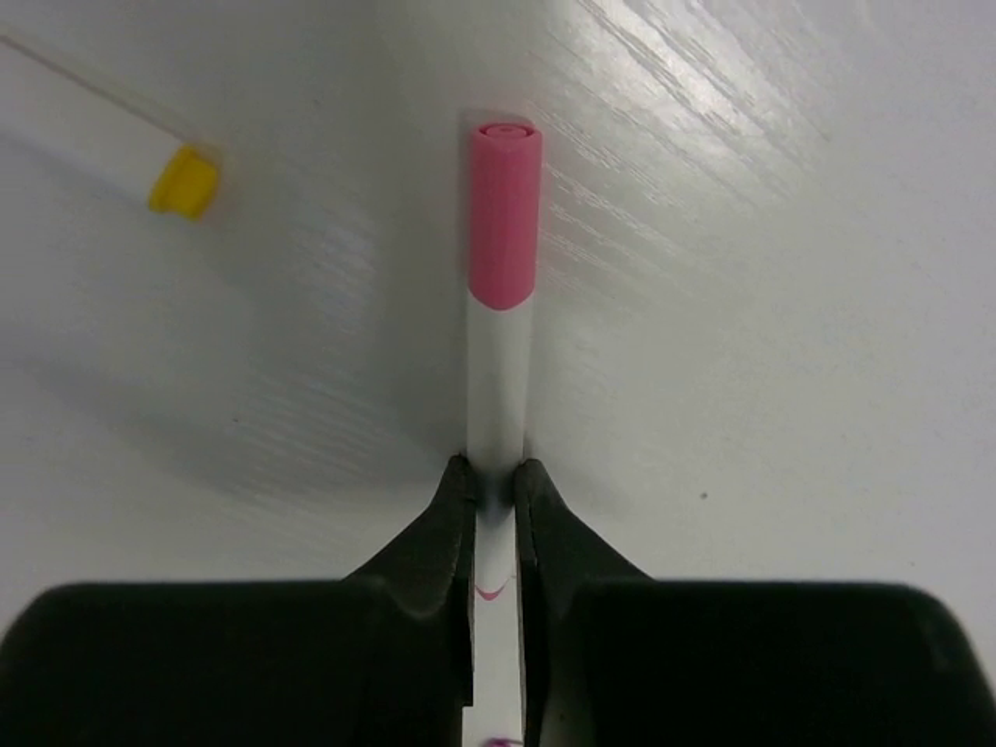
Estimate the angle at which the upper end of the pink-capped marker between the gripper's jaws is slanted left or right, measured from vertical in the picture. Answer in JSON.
{"direction": "right", "degrees": 2}
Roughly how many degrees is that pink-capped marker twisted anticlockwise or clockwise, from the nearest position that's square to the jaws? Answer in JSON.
{"direction": "clockwise", "degrees": 2}
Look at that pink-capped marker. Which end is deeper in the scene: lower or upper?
Lower.
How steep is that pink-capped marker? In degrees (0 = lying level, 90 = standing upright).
1°.
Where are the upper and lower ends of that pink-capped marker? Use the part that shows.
[506, 122] and [492, 600]
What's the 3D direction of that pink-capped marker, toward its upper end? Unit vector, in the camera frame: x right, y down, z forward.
x=0.02, y=-0.82, z=-0.57
